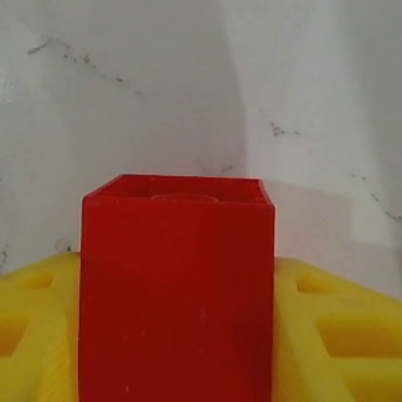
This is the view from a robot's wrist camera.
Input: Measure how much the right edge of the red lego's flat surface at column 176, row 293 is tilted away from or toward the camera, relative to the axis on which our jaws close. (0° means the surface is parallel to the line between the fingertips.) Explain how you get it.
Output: Normal (right, down, forward): [-0.03, 0.14, -0.99]
Line between the fingertips: [1.00, 0.00, 0.04]
Result: Toward by 4 degrees
